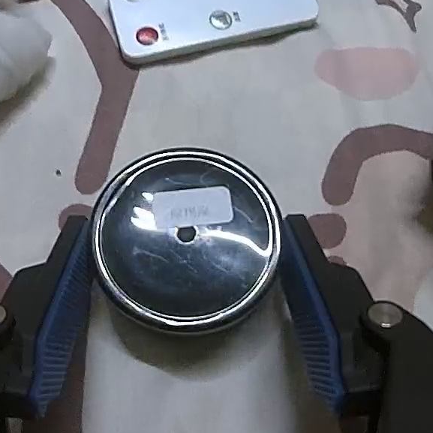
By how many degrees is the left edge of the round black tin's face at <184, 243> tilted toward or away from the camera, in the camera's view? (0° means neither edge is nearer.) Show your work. Normal (right, down, forward): [0.07, -0.31, -0.95]
Result: 0 degrees
